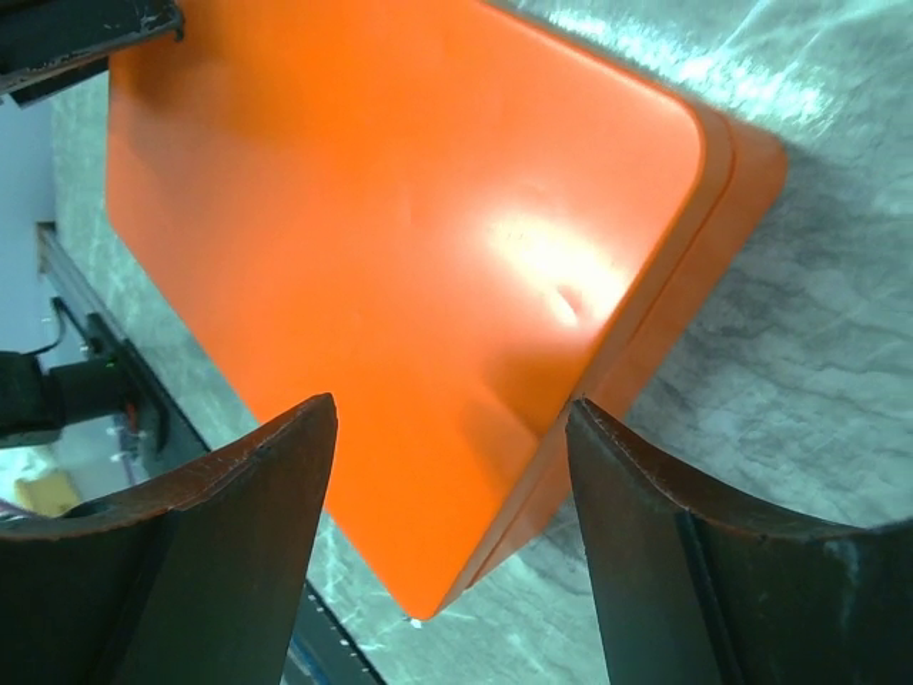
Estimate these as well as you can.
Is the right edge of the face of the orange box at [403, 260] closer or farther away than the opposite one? Closer
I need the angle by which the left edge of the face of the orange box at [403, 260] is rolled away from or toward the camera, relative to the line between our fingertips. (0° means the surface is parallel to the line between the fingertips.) 40 deg away
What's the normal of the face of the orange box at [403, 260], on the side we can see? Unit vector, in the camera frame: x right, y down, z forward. (-0.66, 0.18, -0.73)
